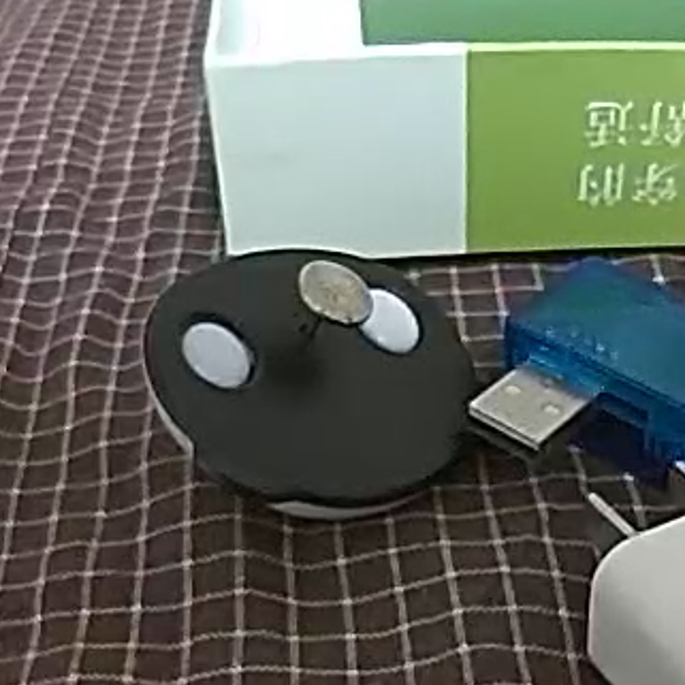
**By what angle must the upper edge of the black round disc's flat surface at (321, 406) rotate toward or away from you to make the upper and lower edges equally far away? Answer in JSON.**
{"turn": "toward", "degrees": 39}

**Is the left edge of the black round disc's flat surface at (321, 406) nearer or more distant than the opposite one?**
nearer

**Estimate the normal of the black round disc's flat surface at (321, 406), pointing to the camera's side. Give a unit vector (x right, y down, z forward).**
[0.33, -0.63, -0.71]

